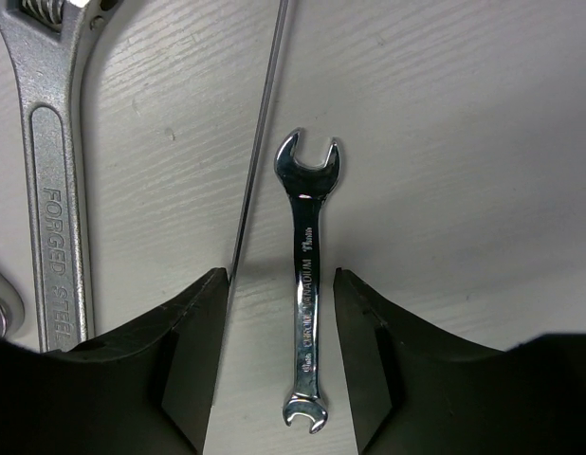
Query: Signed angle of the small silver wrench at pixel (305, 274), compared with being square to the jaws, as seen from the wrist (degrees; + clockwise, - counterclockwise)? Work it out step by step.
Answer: Ends: upper (305, 130); lower (305, 433)
Axis, lower to upper (right, down, forward): x=-0.01, y=-0.95, z=-0.32
Fingers: x=-0.02, y=-0.76, z=0.65
Result: -1
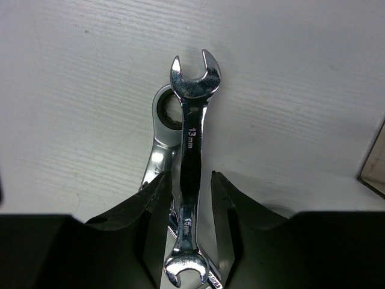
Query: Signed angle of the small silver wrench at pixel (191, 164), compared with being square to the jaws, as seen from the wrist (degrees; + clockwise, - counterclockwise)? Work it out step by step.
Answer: Ends: upper (197, 49); lower (185, 287)
Axis, lower to upper (right, down, forward): x=0.05, y=-0.97, z=-0.22
Fingers: x=0.00, y=-0.76, z=0.65
Result: 4
